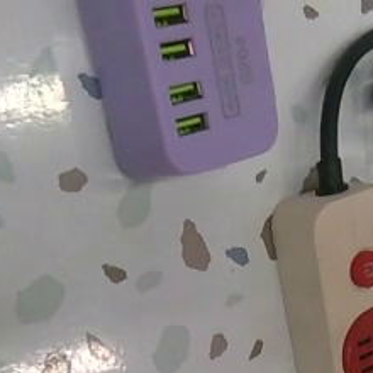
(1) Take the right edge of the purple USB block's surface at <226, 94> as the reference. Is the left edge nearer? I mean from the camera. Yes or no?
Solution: Yes
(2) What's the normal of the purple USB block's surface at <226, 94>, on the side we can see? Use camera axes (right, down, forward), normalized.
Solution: x=0.55, y=-0.03, z=-0.83
